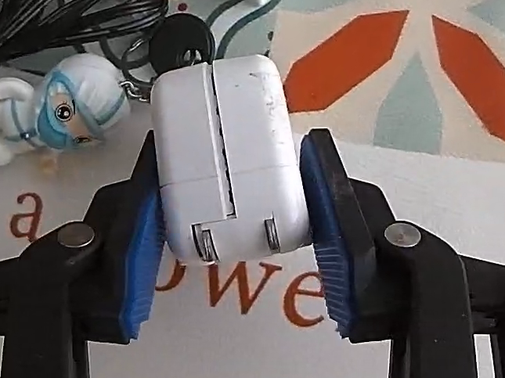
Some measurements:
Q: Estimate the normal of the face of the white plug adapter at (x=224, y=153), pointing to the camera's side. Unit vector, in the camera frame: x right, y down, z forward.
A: [-0.06, -0.10, -0.99]
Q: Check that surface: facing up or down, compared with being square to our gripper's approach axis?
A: Up.
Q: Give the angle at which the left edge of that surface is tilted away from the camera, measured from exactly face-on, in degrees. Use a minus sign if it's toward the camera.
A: 7
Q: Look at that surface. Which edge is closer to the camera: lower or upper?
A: Lower.
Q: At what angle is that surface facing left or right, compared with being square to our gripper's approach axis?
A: 7 deg left.
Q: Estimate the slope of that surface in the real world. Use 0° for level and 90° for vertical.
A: 3 deg.
